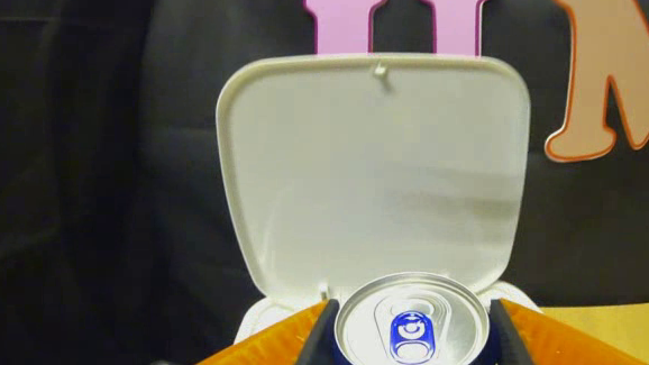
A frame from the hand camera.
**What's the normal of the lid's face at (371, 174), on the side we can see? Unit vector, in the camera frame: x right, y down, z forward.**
(-0.04, 0.36, -0.93)

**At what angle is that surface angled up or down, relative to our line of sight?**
19 deg down

